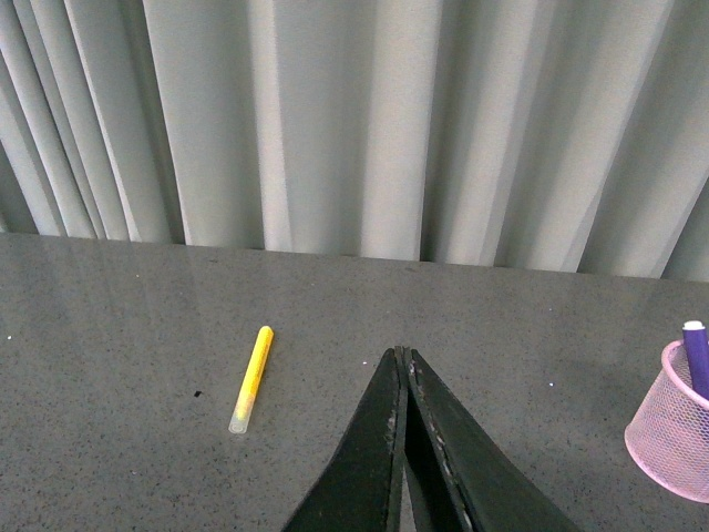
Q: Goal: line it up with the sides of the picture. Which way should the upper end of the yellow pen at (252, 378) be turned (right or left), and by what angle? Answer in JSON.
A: {"turn": "left", "degrees": 17}
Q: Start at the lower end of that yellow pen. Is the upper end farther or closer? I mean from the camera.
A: Farther
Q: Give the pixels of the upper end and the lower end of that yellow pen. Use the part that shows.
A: (268, 326) and (236, 433)
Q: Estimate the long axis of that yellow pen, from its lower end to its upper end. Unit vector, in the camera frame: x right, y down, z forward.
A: x=0.04, y=-0.56, z=0.83
